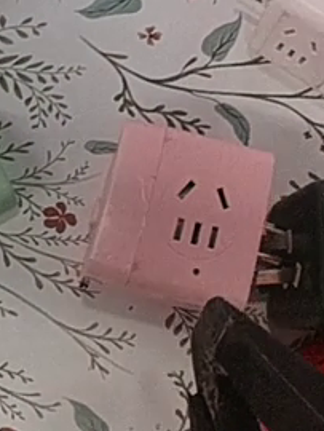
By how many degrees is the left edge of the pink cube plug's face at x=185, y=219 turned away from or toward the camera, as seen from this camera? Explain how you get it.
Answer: Normal (right, down, forward): (0.18, -0.17, -0.97)
Result: 13° toward.
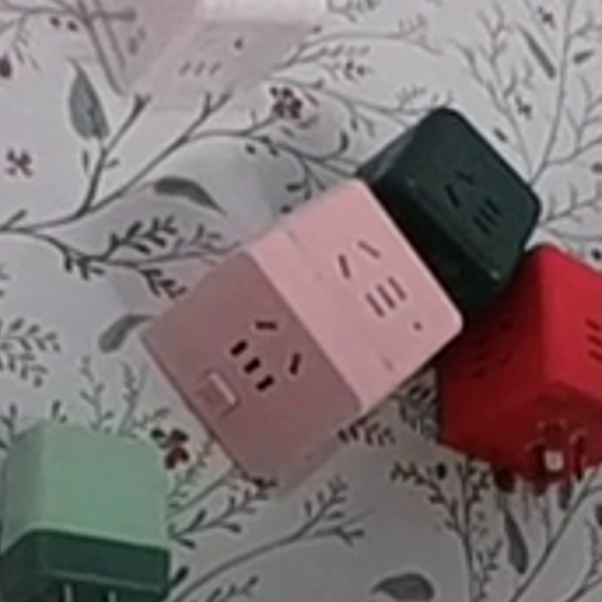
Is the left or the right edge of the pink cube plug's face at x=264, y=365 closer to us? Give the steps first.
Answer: Normal (right, down, forward): (-0.53, 0.41, -0.75)
Result: Right.
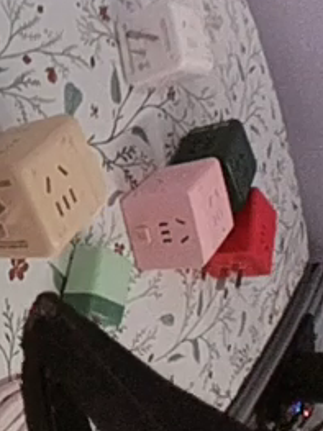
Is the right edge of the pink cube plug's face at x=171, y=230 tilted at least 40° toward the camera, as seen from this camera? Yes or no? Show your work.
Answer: Normal (right, down, forward): (-0.42, 0.42, -0.81)
Result: No.
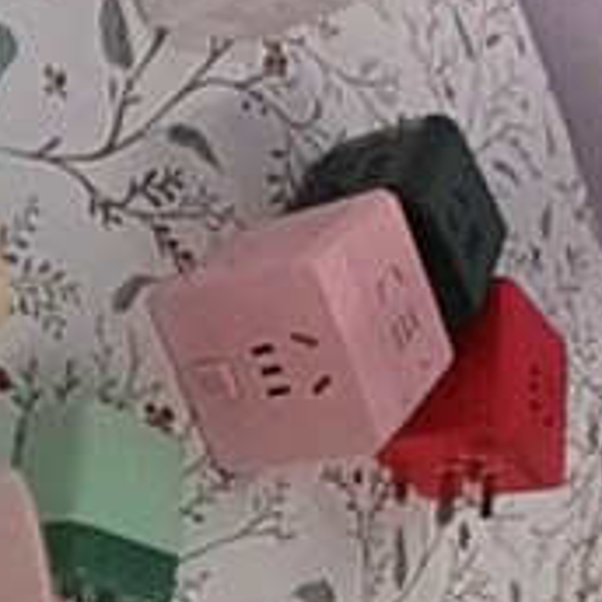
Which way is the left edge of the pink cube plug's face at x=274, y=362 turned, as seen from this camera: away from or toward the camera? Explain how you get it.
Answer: Normal (right, down, forward): (-0.41, 0.38, -0.83)
Result: Away.
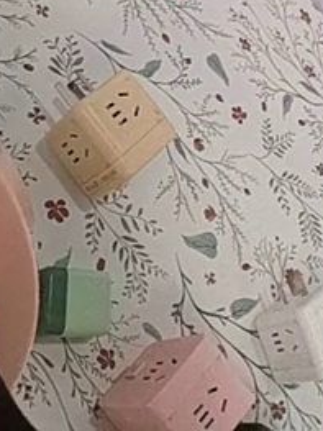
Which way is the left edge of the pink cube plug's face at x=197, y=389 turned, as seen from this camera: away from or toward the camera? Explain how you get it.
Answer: Normal (right, down, forward): (0.56, -0.27, -0.79)
Result: Toward.
